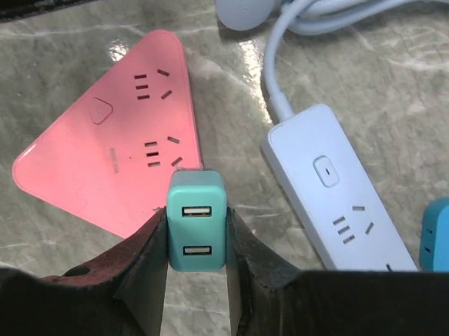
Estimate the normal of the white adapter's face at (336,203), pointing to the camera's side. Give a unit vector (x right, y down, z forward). [0.05, -0.03, -1.00]
